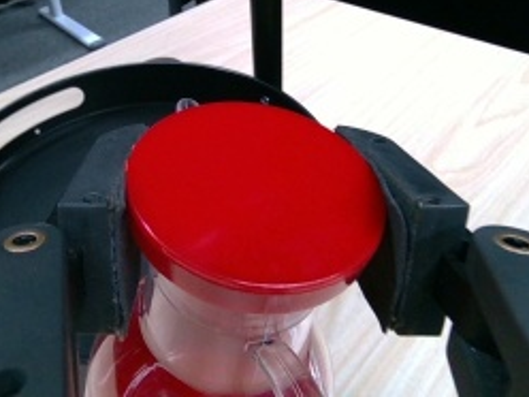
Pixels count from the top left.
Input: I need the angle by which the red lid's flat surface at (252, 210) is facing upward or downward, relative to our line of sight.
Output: up by 42 degrees
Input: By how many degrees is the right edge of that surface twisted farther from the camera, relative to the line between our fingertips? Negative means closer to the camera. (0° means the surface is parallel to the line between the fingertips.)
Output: 4
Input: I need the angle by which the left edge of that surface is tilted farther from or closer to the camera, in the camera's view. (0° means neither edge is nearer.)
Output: closer by 11 degrees
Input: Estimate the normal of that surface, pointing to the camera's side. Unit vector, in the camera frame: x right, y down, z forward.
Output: x=0.16, y=-0.68, z=-0.72
